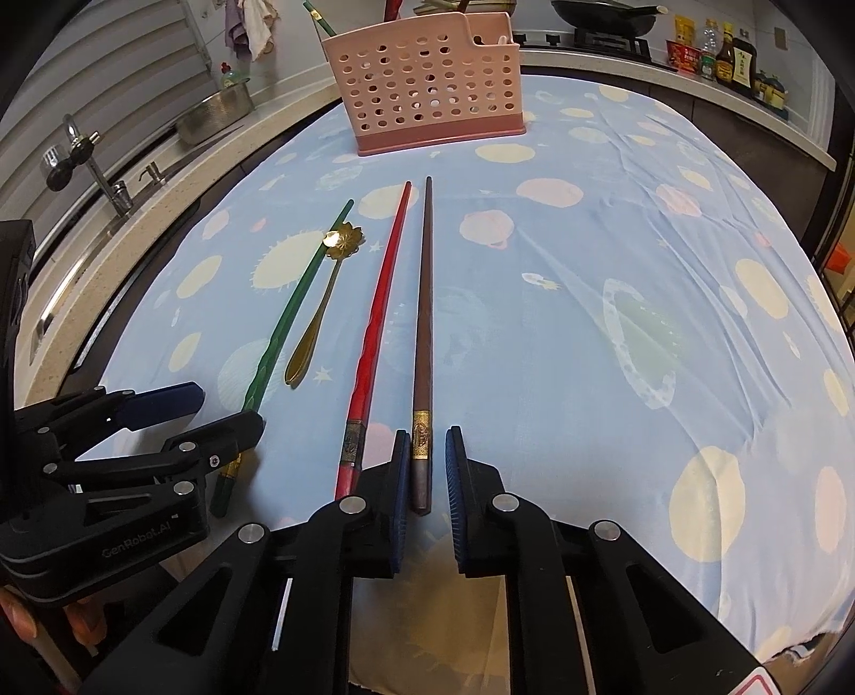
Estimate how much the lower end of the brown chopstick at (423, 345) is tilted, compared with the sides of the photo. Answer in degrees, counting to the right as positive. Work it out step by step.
Ends: lower (419, 515); upper (429, 176)
Result: -2

